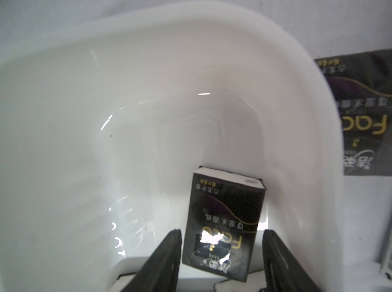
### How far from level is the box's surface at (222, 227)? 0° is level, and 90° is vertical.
4°

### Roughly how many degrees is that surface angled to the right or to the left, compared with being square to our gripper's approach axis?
6° to the left

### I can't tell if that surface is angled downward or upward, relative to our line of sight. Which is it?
downward

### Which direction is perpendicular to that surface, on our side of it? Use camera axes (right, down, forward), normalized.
[-0.27, 0.08, -0.96]

